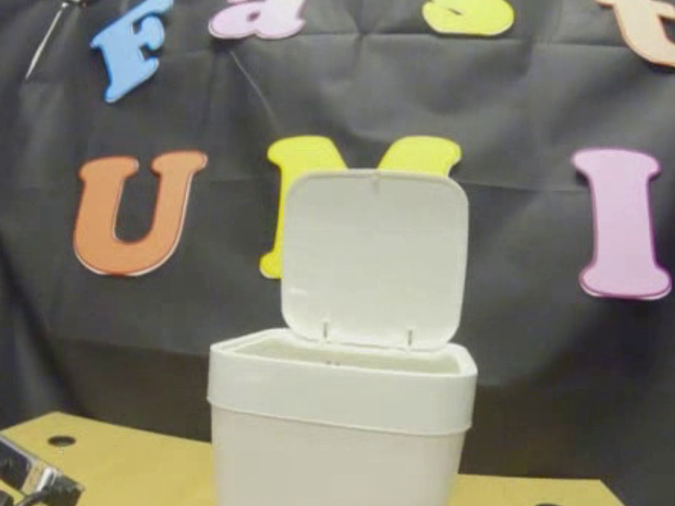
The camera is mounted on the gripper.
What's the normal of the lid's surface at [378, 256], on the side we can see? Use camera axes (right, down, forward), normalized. (-0.22, 0.02, -0.98)
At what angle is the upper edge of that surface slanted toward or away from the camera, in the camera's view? toward by 2 deg
